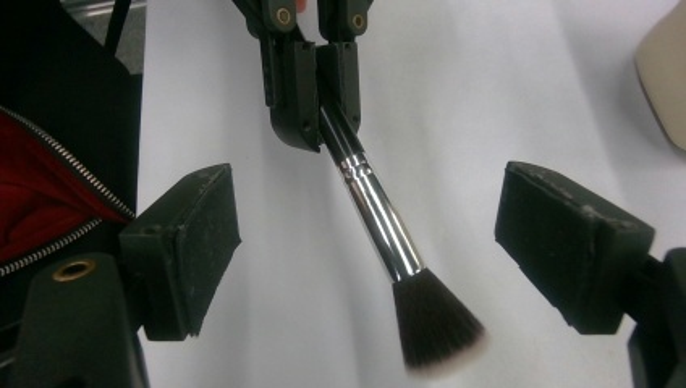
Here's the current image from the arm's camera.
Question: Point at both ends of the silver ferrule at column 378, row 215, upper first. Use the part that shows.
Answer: column 349, row 157 and column 408, row 276

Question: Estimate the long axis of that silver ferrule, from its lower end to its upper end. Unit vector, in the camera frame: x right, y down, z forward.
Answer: x=-0.42, y=-0.88, z=0.25

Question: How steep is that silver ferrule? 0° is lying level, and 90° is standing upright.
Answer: 4°

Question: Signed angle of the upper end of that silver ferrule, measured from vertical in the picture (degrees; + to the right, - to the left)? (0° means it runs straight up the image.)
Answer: -26

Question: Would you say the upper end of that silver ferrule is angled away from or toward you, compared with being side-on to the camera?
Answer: away from me

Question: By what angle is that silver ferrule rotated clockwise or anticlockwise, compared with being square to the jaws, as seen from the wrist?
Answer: anticlockwise by 29°

